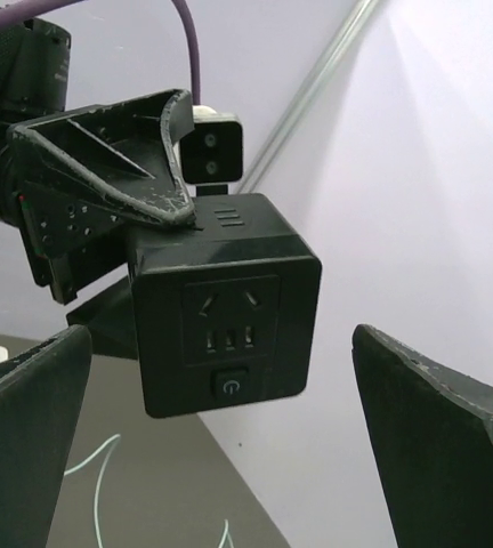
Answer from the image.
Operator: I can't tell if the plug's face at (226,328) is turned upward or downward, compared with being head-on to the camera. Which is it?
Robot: down
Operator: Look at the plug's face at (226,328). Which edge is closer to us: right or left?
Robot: left
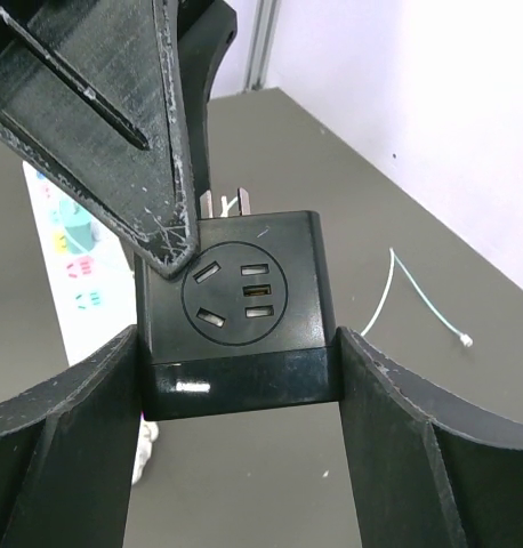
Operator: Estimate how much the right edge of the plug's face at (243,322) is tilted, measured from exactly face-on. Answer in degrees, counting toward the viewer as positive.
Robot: -3
